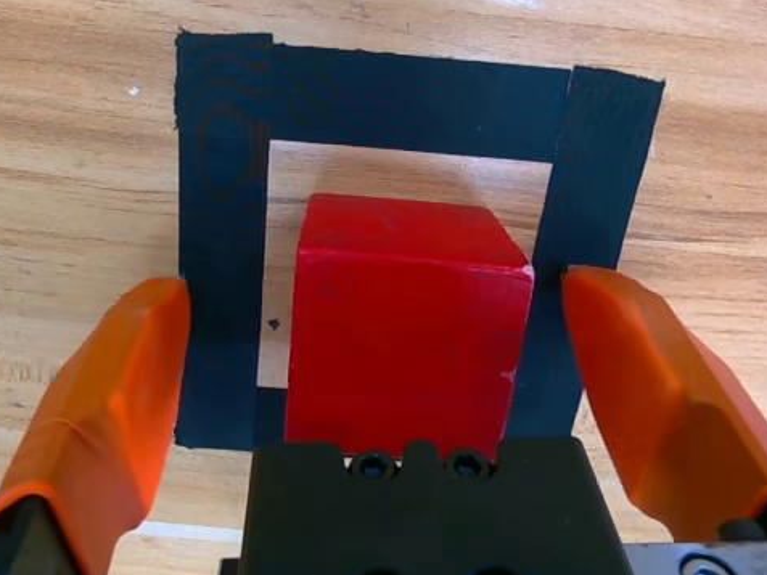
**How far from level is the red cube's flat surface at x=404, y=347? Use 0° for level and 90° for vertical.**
6 degrees.

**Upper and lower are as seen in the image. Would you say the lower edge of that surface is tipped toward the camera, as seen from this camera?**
No.

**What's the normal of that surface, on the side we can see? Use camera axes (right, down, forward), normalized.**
x=-0.05, y=0.39, z=-0.92

